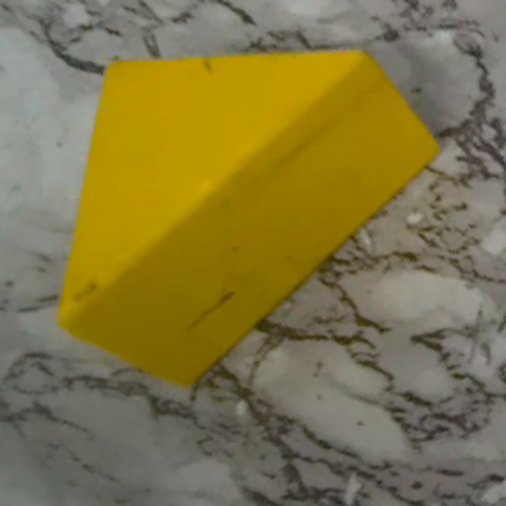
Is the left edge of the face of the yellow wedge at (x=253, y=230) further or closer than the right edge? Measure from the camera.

Closer.

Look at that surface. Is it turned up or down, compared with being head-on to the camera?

Down.

